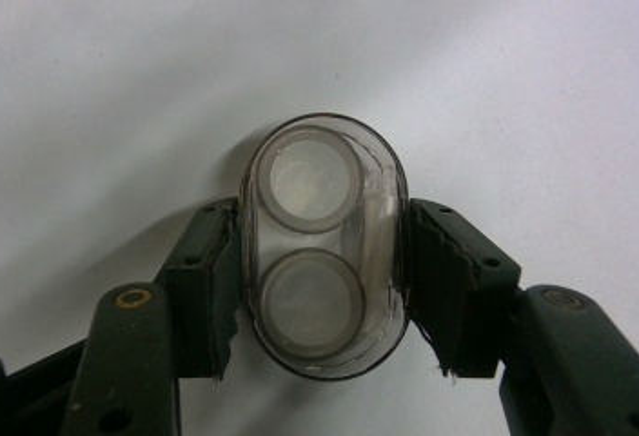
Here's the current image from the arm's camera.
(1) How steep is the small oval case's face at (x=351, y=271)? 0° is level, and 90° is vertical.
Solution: 3 degrees
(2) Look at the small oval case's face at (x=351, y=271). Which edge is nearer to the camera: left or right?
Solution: Left
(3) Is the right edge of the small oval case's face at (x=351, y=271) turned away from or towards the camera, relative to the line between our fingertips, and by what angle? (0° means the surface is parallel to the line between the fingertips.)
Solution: Away by 7 degrees
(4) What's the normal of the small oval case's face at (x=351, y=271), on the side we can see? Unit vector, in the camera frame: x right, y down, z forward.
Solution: (0.21, -0.04, -0.98)
